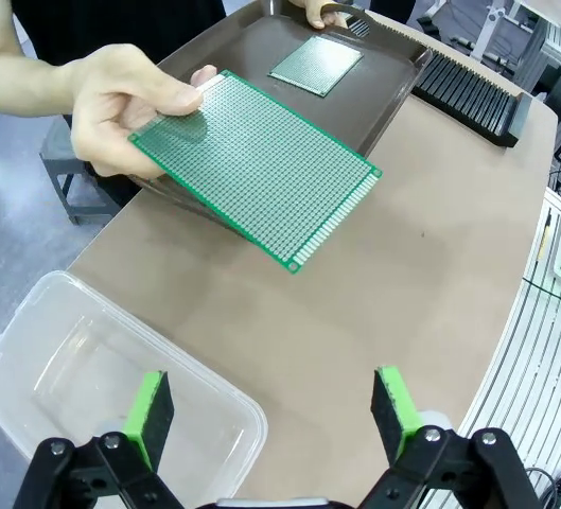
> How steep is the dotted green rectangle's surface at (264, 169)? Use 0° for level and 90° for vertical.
3 deg
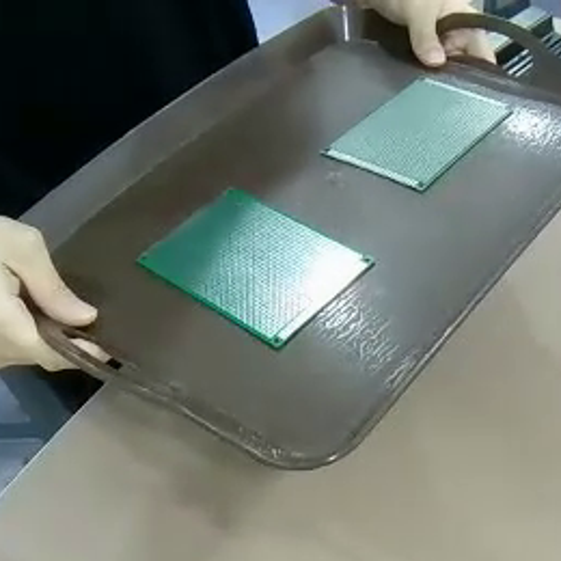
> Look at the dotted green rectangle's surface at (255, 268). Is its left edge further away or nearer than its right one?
Further away
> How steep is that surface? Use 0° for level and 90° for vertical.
5 deg
